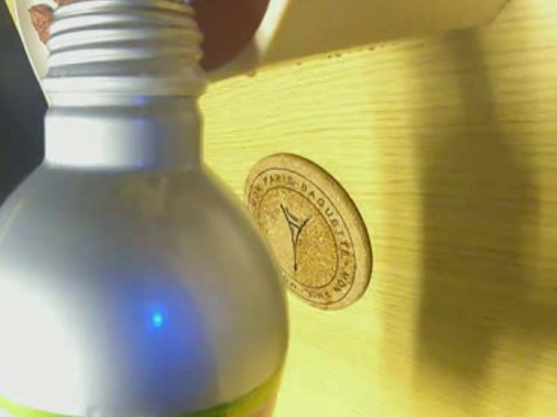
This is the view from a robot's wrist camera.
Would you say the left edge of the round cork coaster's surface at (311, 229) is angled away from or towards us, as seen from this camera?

Away.

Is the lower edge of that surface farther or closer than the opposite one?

Farther.

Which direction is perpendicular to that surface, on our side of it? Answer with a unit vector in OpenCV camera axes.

[-0.69, 0.35, -0.64]

